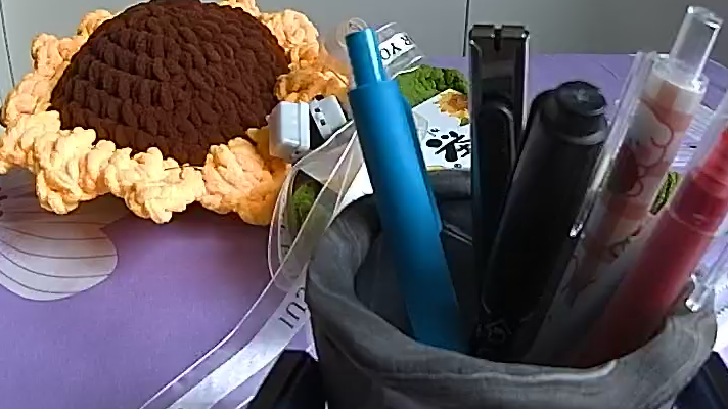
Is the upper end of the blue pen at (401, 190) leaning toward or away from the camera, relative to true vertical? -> Away from the camera.
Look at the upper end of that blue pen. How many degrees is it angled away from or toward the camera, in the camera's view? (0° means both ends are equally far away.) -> 2 degrees away from the camera.
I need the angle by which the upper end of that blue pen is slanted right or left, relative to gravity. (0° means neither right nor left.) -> 17 degrees left.
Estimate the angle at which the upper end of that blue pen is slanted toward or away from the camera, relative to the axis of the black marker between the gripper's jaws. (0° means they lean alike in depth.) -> 38 degrees away from the camera.
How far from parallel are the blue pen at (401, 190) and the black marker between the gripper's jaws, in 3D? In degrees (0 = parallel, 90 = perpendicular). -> 43 degrees.
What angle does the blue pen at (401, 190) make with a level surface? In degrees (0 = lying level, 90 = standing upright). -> 54 degrees.
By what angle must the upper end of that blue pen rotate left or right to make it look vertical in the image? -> Turn it 13 degrees right.
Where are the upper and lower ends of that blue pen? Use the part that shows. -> (364, 22) and (443, 357)
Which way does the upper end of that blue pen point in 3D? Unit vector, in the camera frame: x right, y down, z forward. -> (-0.23, -0.97, 0.03)
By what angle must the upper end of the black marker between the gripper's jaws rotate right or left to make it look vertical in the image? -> Turn it 17 degrees left.
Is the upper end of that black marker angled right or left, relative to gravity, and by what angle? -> 7 degrees right.
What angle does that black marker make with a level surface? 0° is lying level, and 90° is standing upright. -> 83 degrees.
